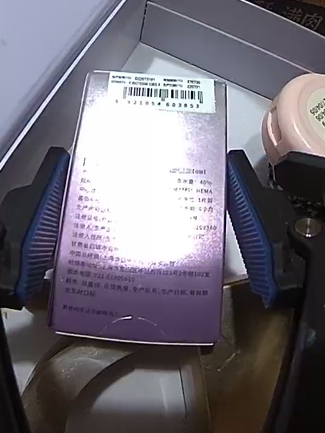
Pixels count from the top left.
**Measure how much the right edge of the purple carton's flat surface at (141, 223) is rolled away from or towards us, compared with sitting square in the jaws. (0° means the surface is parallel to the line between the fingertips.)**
away from us by 1°

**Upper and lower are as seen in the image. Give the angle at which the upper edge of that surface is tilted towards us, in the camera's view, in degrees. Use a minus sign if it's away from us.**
-8

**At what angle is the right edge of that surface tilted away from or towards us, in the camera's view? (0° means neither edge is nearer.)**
away from us by 1°

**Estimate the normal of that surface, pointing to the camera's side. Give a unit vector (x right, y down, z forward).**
[0.08, -0.17, -0.98]

